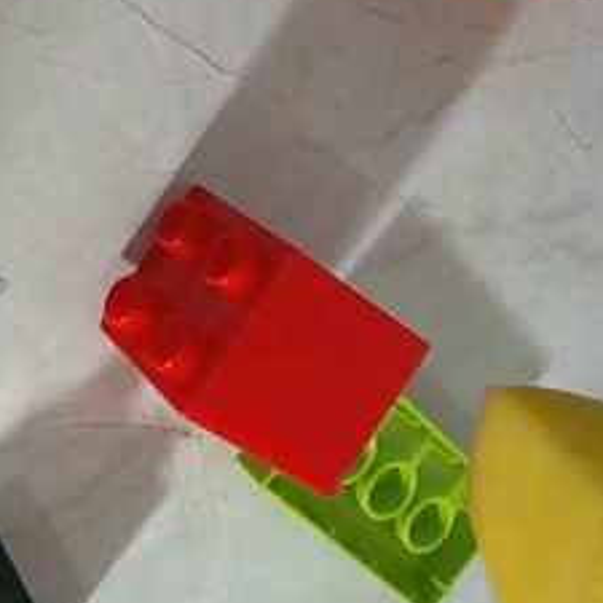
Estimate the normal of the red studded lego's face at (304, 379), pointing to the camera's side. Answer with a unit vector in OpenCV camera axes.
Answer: (0.54, 0.39, -0.75)
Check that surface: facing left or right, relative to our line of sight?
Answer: right
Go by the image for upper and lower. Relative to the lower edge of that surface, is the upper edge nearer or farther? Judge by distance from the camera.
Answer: nearer
